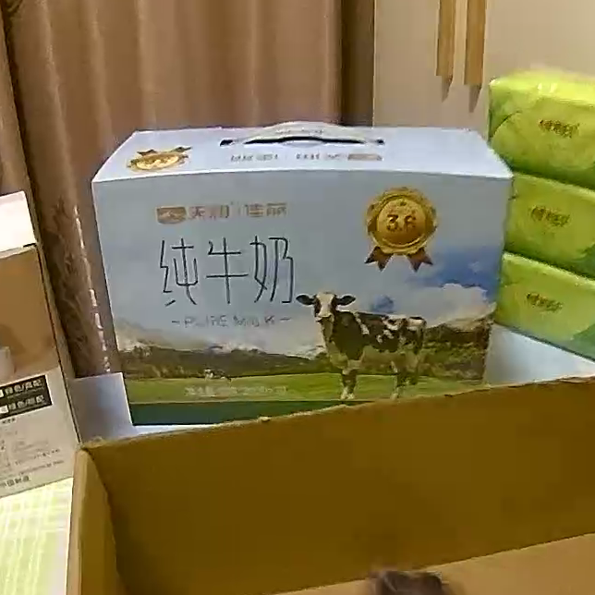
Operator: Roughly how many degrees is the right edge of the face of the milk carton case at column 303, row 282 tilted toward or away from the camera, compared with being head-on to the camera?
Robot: 0 degrees.
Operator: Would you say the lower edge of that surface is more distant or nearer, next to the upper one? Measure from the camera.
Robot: More distant.
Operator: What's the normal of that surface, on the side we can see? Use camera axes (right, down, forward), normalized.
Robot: x=-0.01, y=0.43, z=-0.90
